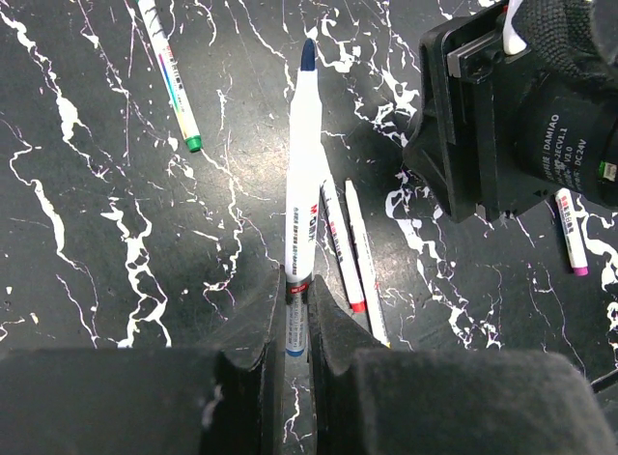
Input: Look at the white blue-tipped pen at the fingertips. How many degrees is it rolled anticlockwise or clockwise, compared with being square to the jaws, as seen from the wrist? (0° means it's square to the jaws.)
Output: Clockwise by 3°.
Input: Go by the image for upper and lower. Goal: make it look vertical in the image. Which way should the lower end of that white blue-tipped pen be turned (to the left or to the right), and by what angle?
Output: Turn it to the right by 3°.
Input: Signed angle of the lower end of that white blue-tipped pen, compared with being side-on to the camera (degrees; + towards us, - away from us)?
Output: -41
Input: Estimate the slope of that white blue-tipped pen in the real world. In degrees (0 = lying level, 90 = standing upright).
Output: 37°.
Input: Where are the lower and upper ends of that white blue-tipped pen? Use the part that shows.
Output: (294, 356) and (310, 39)
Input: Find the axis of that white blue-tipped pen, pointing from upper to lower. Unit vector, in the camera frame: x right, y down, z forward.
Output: x=-0.05, y=0.78, z=0.62
